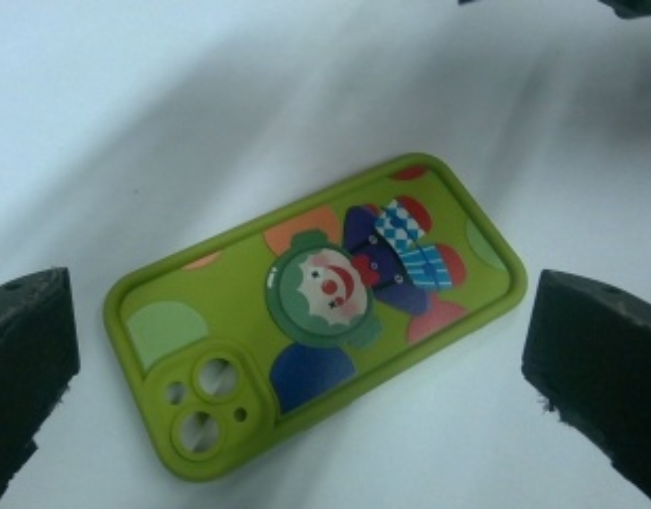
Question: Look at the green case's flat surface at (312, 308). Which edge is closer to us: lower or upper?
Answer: Lower.

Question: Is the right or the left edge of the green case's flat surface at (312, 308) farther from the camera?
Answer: Right.

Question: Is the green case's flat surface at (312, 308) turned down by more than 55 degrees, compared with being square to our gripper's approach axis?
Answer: No.

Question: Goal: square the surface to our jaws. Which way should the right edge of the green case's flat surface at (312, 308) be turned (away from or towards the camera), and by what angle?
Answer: Turn it 3 degrees towards the camera.

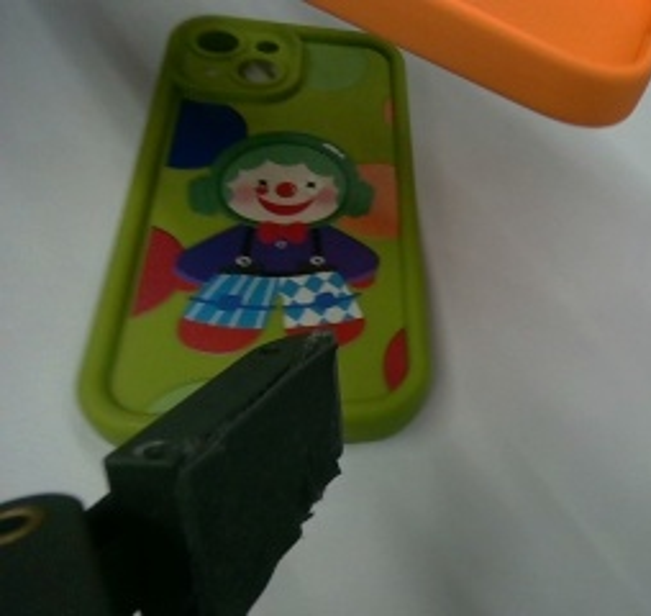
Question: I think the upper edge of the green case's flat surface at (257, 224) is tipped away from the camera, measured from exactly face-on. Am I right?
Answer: Yes.

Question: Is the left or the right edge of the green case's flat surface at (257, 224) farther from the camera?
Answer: Left.

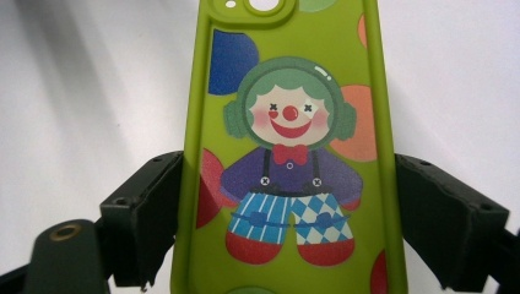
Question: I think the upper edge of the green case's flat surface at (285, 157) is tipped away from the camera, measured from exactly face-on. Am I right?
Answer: Yes.

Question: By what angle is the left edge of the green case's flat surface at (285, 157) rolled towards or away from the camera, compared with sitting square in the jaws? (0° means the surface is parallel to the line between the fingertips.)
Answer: 2 degrees away.

